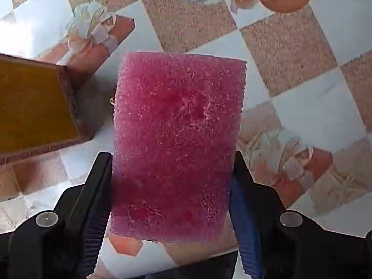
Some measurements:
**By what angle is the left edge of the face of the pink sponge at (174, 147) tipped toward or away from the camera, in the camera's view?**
3° away.

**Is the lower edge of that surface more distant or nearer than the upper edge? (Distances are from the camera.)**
More distant.

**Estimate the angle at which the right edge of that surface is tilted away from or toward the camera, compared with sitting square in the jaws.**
4° toward.

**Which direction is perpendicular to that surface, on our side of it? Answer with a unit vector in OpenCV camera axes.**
[-0.01, 0.18, -0.98]

